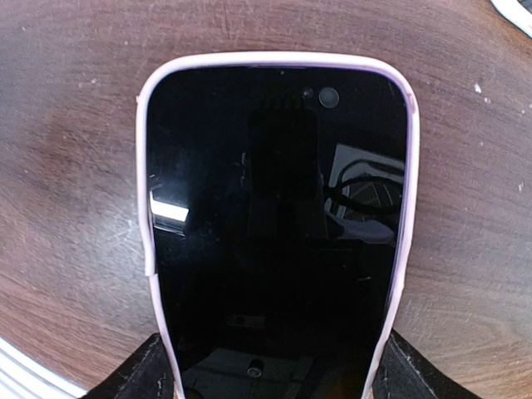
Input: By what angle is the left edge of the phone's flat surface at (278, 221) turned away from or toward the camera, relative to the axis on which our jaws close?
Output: 0°
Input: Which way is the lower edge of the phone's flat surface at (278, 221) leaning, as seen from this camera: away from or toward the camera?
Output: away from the camera
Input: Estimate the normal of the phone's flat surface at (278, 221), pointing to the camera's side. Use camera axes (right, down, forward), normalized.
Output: [-0.02, 0.14, -0.99]
